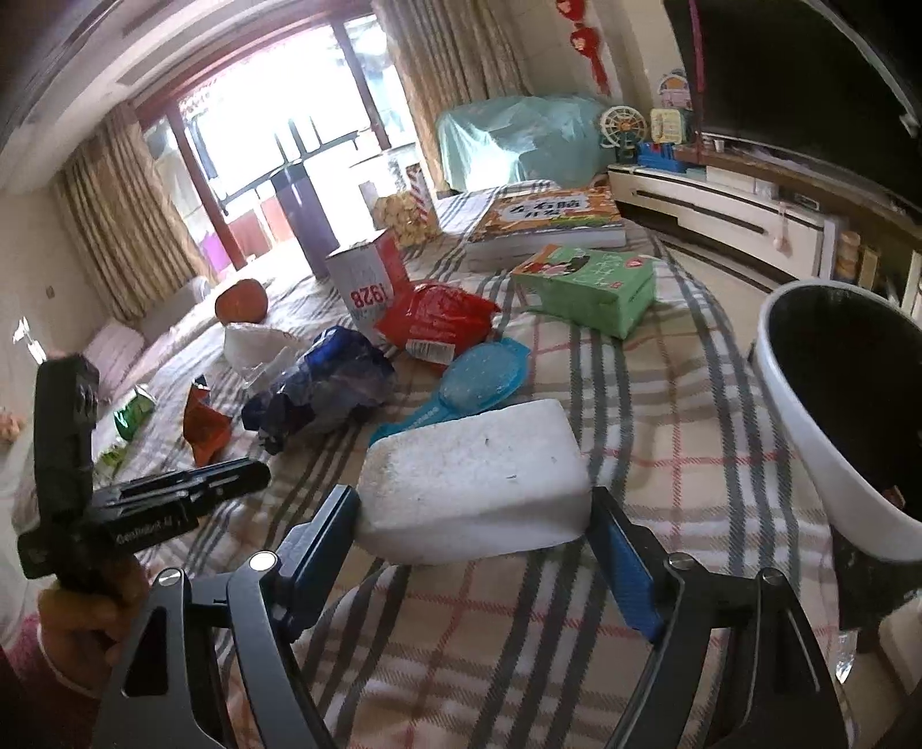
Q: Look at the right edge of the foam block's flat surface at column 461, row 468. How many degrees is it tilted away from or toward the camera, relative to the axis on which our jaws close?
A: toward the camera by 17°
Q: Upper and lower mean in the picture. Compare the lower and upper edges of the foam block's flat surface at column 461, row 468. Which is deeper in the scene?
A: the upper edge
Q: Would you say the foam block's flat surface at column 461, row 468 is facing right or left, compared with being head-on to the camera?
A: left
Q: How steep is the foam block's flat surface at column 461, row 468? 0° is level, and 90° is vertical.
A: 5°
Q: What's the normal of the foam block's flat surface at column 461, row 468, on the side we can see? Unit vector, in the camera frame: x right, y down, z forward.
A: (-0.29, -0.79, -0.54)
